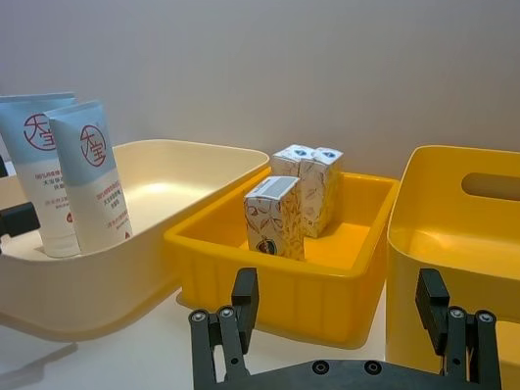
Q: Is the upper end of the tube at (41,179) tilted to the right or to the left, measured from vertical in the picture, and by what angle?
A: Left by 19°
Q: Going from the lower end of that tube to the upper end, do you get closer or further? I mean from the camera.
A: Closer
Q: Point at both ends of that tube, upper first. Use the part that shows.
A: (11,95) and (68,256)
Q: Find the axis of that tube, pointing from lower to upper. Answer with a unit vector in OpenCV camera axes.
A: [-0.13, -0.94, -0.31]
